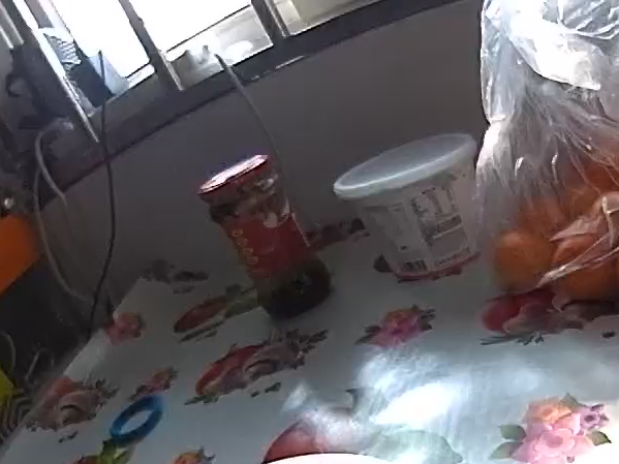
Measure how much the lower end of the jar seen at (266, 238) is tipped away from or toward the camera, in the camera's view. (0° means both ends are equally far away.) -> 14° away from the camera
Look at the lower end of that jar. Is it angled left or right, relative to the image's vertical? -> right
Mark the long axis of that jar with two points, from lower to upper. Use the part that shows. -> (307, 310) and (225, 168)
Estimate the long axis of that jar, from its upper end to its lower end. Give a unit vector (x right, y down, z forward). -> (0.45, 0.85, 0.26)
